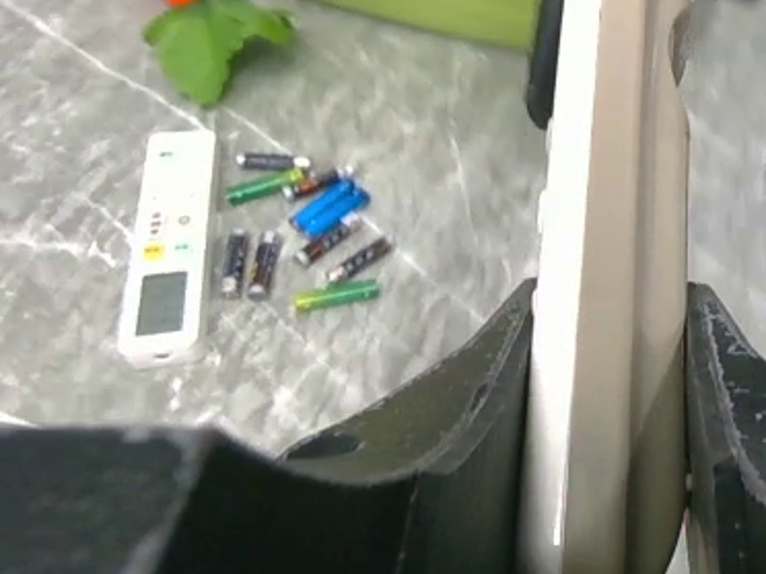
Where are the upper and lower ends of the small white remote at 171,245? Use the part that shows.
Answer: 185,127 and 156,365
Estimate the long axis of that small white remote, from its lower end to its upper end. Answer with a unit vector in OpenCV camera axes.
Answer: (-0.06, -0.83, 0.55)
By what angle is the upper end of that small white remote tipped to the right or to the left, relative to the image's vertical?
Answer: to the right by 7°
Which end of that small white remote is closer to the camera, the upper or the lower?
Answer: the lower end
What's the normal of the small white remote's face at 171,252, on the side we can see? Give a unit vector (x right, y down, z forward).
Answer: (-0.09, -0.55, -0.83)
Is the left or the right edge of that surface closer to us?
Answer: the right edge
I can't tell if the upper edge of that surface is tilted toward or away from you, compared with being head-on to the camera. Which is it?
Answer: away from me
